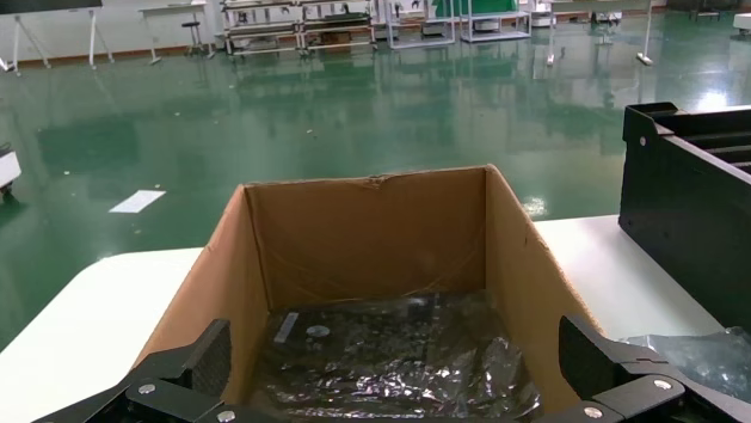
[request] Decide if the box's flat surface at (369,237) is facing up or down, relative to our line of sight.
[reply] Down.
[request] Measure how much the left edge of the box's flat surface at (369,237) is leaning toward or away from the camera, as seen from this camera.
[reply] 1° away.
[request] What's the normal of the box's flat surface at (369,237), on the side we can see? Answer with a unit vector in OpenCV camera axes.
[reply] (-0.01, 0.45, -0.89)
